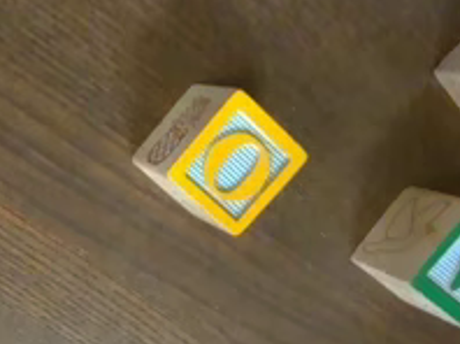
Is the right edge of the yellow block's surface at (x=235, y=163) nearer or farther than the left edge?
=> Farther
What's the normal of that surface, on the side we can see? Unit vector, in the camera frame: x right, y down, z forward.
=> [0.42, 0.15, -0.89]
